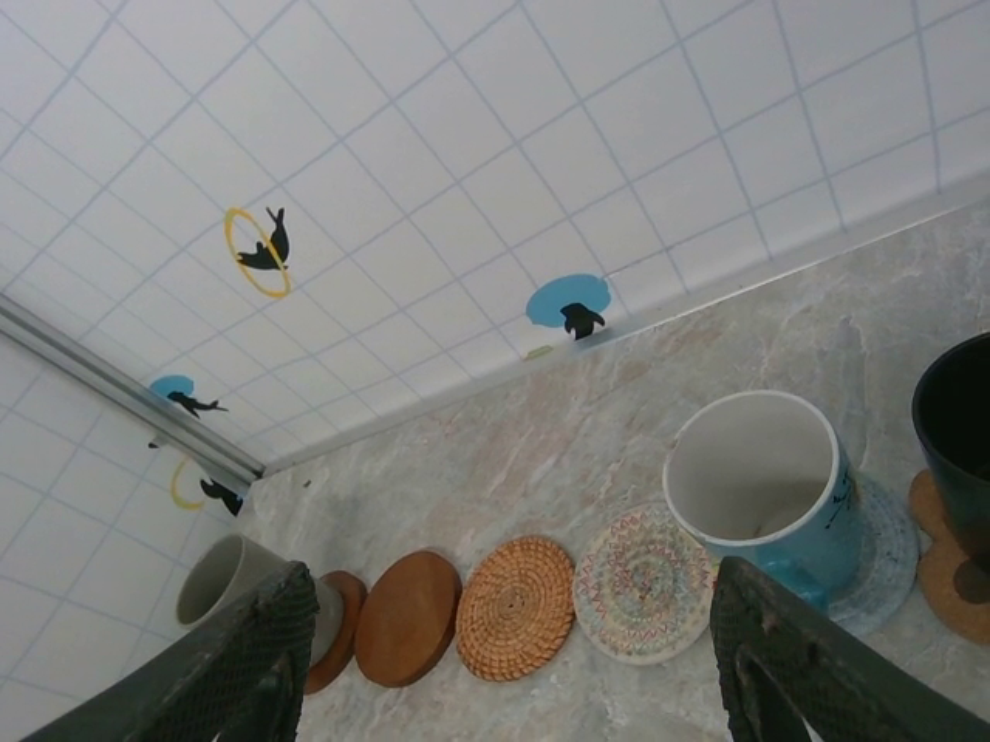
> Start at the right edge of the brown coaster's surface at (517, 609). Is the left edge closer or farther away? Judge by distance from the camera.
Farther away.
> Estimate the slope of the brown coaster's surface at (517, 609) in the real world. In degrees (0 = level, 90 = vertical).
1 degree.
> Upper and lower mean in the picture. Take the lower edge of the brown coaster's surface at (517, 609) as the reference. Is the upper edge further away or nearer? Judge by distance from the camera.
Further away.
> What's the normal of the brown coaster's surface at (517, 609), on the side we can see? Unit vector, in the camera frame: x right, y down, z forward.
[-0.58, -0.61, -0.53]
